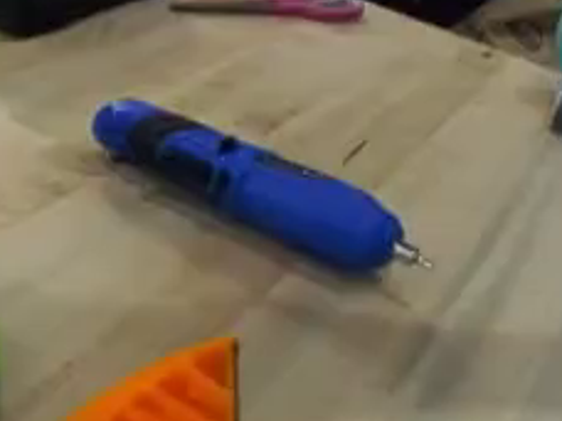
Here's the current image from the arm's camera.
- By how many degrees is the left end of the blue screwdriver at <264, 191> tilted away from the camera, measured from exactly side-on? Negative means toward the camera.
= 23
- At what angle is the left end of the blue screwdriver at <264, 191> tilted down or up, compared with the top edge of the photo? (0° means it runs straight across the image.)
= 25° up
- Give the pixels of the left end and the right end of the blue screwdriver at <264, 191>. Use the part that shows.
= <96, 112> and <429, 269>
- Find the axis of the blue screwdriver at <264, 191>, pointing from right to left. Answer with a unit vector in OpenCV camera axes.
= (-0.85, -0.40, 0.35)
